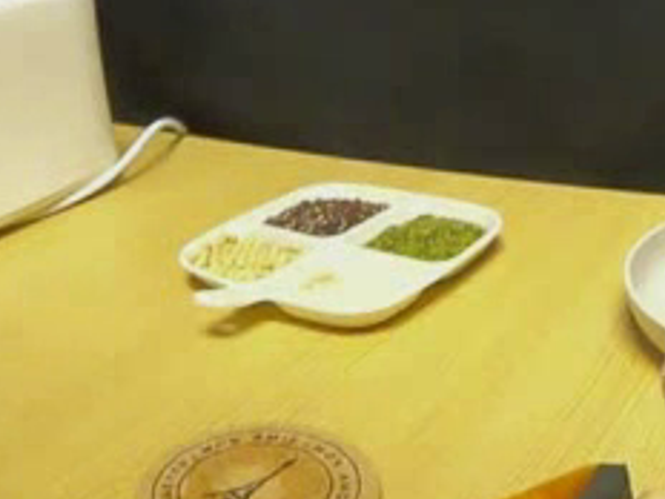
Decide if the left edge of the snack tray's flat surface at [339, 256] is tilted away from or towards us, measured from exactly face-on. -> Away
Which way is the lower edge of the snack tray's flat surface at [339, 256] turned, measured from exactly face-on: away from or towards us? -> Towards
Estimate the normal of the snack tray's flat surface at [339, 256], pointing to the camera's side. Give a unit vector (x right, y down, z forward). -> (-0.10, -0.90, -0.42)
